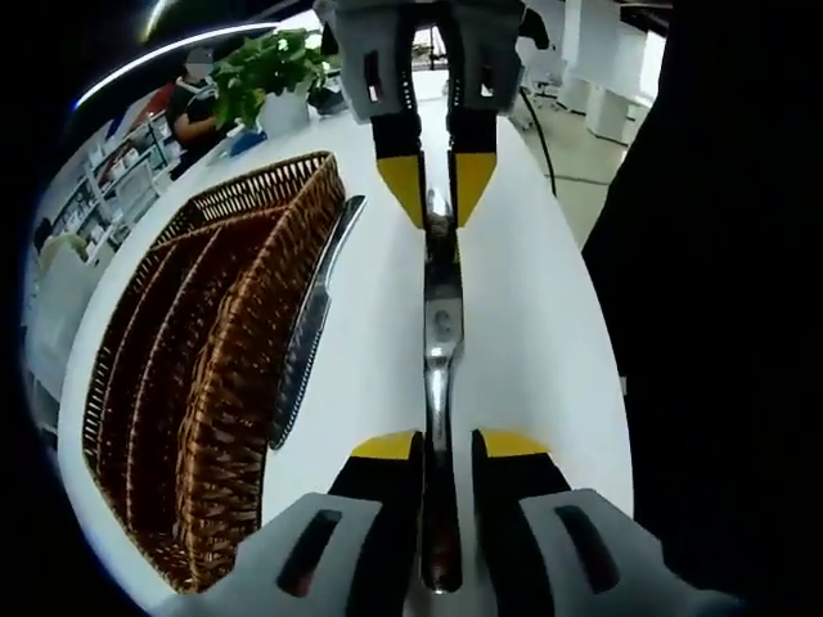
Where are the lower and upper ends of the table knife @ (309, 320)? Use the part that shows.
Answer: (281, 452) and (357, 194)
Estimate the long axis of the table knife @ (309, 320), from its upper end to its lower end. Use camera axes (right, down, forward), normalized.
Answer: (-0.08, 0.82, -0.56)
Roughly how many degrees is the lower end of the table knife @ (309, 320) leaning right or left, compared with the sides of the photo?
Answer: Left by 16°.
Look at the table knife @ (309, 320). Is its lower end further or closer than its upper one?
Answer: Closer.
